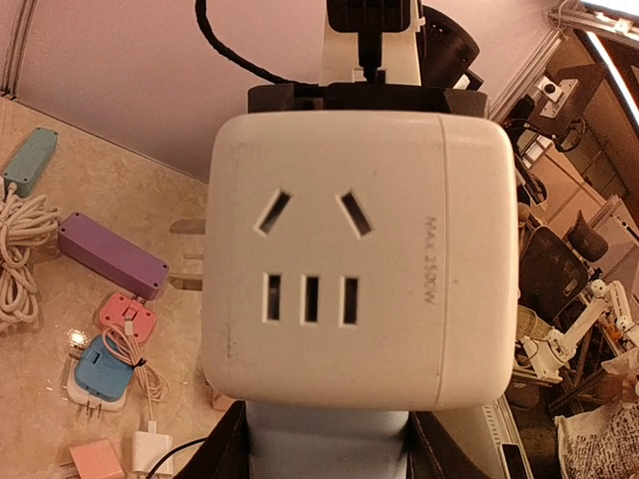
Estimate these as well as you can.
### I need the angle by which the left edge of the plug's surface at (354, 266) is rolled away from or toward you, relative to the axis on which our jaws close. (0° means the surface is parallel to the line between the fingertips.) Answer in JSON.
{"direction": "away", "degrees": 4}

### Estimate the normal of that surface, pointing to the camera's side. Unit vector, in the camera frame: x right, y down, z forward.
[-0.08, -0.09, -0.99]

